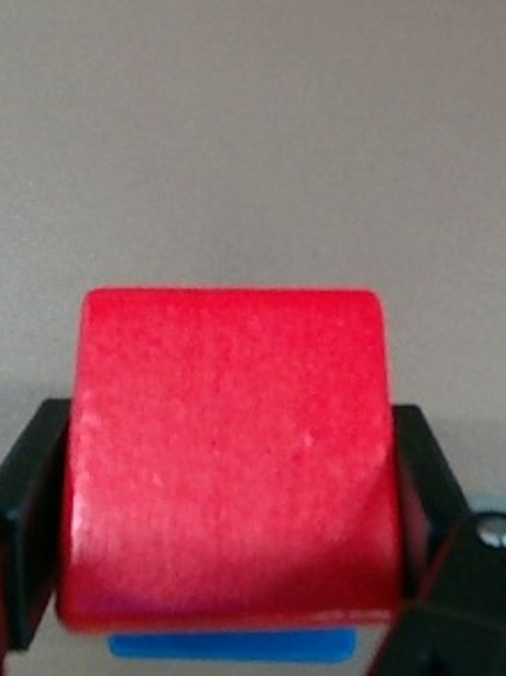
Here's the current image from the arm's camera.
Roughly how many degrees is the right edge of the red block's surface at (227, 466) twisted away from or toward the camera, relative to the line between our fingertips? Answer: 5° away from the camera
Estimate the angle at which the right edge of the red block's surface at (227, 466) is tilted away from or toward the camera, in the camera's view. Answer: 1° away from the camera
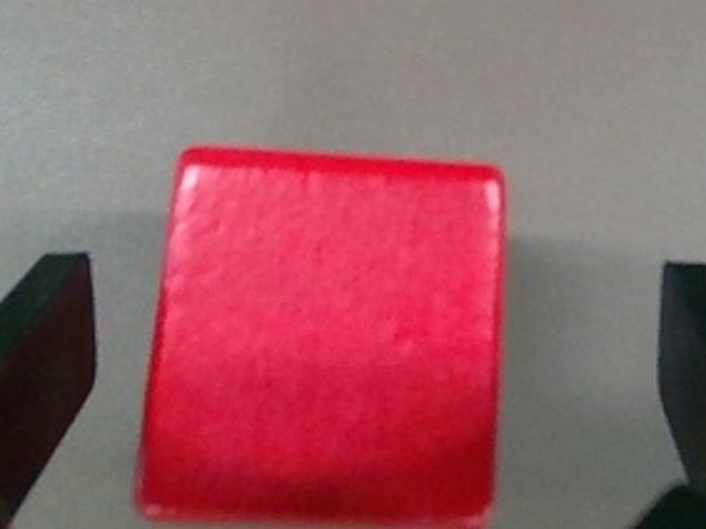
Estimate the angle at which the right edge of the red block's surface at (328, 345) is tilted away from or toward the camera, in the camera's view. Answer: 3° toward the camera
